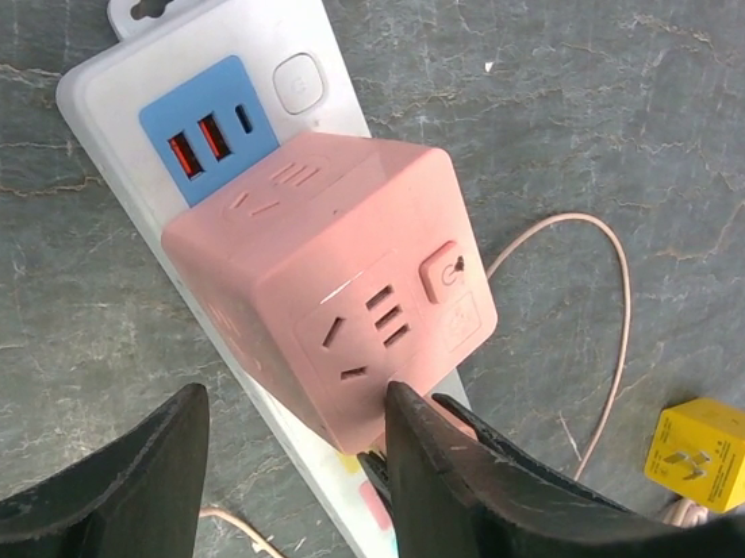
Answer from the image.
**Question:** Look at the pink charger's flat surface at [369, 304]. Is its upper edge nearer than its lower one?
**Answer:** Yes

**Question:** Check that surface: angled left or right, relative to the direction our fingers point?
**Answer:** Right

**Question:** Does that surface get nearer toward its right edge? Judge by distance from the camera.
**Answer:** No

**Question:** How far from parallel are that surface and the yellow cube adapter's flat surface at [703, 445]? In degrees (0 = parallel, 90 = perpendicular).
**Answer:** 85 degrees

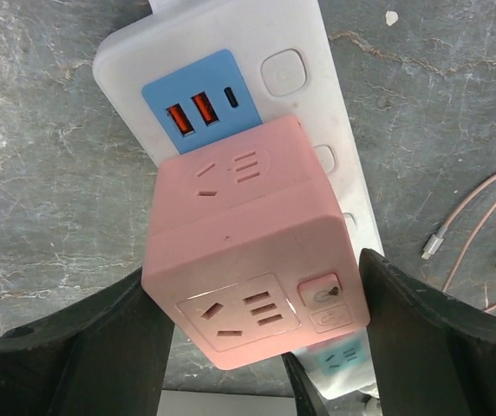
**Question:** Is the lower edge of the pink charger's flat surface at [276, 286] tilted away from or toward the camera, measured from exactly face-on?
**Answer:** Away

